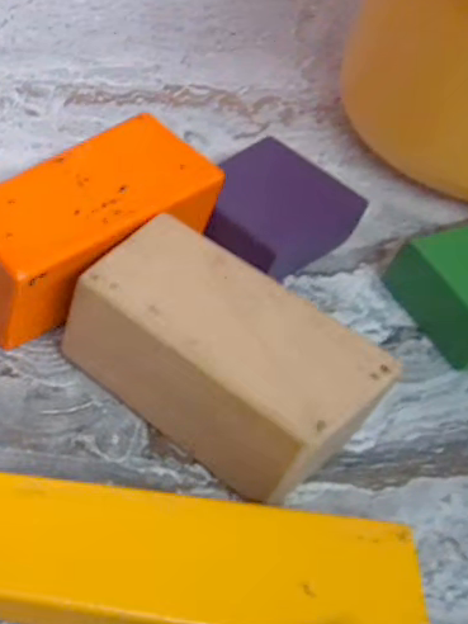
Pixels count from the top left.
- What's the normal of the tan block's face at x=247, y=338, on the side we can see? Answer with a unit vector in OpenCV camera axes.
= (0.25, -0.61, -0.75)
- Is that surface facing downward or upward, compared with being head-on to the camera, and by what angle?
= up by 38°
